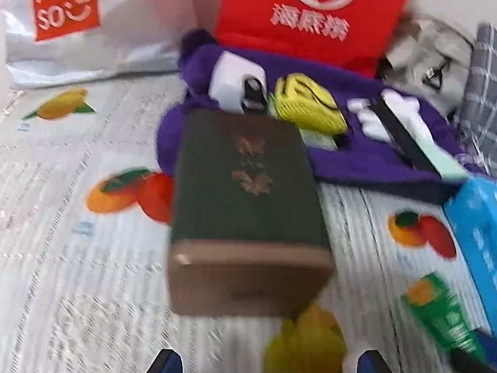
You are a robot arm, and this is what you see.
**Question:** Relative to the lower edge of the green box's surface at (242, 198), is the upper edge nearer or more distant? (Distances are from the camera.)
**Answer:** More distant

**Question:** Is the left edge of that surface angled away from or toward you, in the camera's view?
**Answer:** Toward

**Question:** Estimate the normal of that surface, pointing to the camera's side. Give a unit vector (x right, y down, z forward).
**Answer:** x=0.16, y=-0.70, z=-0.70

